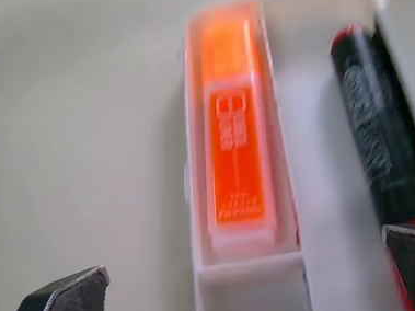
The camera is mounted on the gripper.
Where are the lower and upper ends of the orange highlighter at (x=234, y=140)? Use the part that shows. (x=244, y=254) and (x=223, y=13)
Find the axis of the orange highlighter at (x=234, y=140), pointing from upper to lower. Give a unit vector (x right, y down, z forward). (0.05, 0.83, -0.56)
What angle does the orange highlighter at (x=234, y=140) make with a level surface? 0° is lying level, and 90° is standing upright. 3°
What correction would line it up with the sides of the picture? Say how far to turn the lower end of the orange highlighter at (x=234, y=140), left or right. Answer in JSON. {"turn": "left", "degrees": 5}
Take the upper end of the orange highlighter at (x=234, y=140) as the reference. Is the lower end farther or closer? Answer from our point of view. closer
